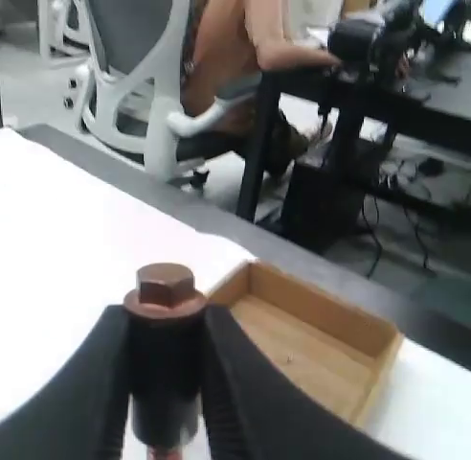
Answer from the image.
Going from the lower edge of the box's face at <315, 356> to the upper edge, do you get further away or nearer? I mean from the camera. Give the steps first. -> Normal (right, down, forward): [0.14, -0.82, -0.55]
Result: further away
